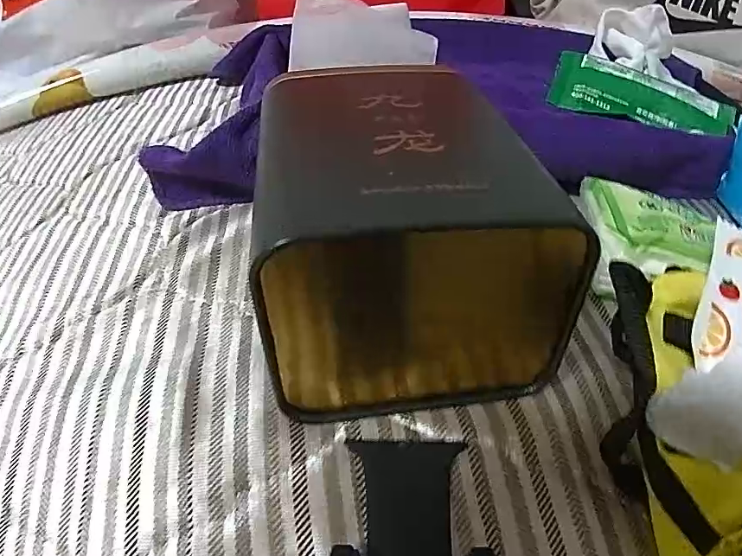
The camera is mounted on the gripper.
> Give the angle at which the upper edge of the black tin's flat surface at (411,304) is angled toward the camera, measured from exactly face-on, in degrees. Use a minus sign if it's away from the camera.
42
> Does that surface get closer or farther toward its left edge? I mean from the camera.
closer
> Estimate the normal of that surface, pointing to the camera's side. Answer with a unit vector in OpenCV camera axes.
[0.14, 0.62, -0.77]
